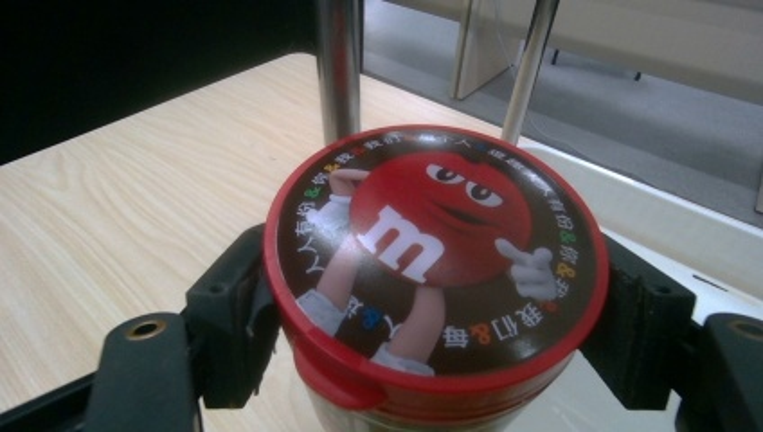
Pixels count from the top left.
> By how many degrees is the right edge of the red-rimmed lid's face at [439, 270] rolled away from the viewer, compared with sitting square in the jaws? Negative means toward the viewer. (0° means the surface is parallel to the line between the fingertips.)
2
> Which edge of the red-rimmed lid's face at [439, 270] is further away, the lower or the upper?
Upper
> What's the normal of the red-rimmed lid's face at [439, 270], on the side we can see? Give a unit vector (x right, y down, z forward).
(0.04, -0.65, -0.76)
